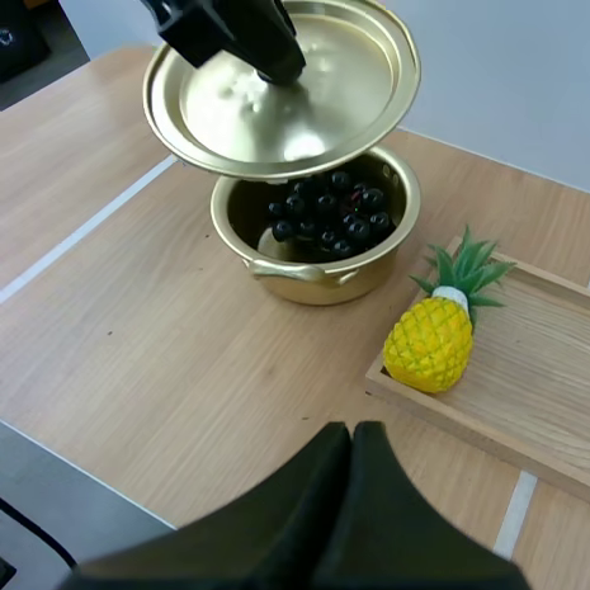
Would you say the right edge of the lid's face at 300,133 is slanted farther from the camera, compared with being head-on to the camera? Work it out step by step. Normal (right, down, forward): x=-0.18, y=-0.39, z=-0.90
Result: no
